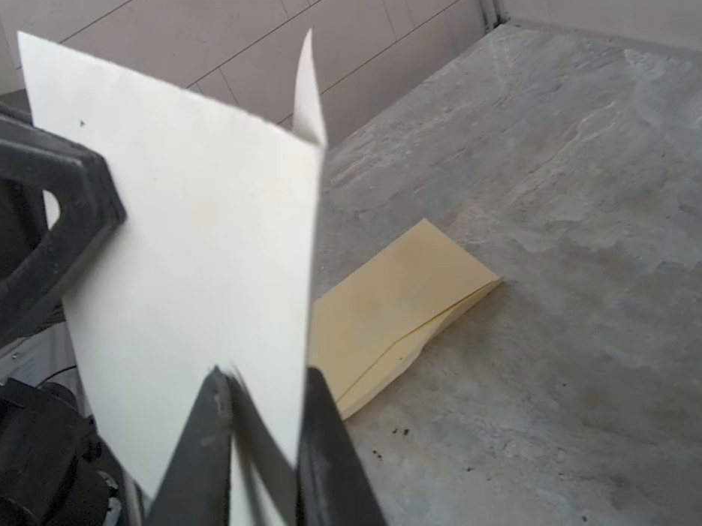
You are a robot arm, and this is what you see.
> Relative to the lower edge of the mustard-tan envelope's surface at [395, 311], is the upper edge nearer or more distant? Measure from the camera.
more distant
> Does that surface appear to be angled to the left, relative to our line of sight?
yes
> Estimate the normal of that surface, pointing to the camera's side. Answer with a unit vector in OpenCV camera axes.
x=-0.32, y=-0.64, z=-0.70
